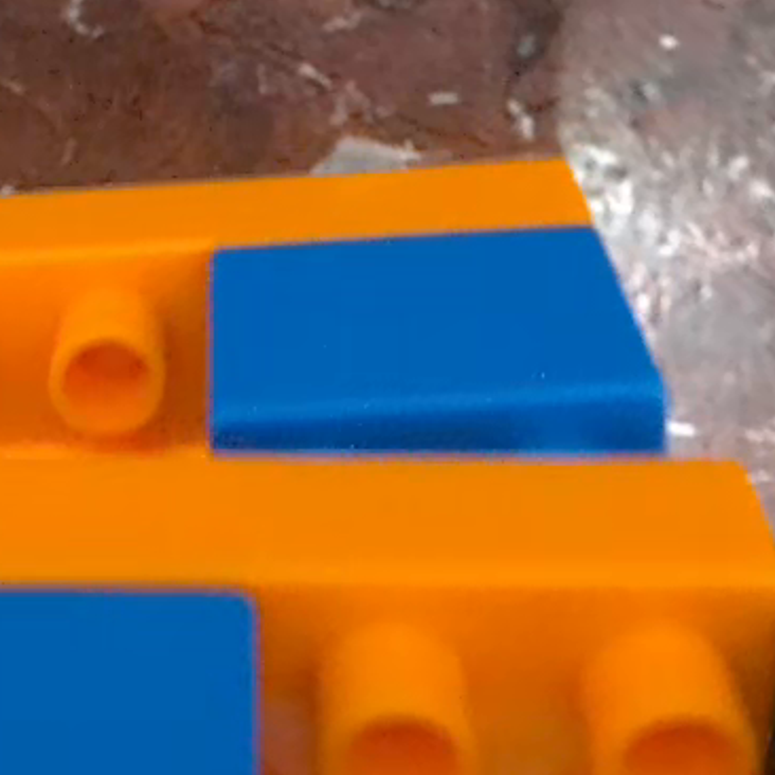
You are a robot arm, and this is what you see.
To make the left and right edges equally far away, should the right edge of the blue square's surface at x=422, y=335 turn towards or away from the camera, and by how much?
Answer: turn it towards the camera by 2 deg
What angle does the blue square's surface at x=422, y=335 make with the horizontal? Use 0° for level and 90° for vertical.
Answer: 79 deg
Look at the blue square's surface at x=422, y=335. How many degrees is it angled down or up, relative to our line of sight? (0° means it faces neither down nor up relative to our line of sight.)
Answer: up by 44 deg
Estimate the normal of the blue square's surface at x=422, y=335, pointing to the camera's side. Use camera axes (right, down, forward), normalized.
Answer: (0.01, -0.67, -0.75)
